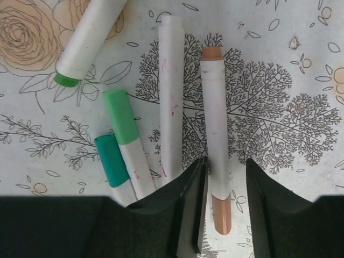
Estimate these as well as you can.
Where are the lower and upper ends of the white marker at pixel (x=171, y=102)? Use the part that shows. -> (x=171, y=183) and (x=171, y=15)
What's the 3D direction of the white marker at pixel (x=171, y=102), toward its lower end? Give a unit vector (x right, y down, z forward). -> (0.00, 0.94, 0.35)
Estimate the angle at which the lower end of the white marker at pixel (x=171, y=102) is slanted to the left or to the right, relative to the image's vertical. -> 0 deg
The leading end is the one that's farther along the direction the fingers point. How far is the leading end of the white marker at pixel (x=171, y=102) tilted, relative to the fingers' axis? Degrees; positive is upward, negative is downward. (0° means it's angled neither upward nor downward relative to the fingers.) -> 60
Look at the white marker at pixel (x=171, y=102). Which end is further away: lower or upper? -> The lower end
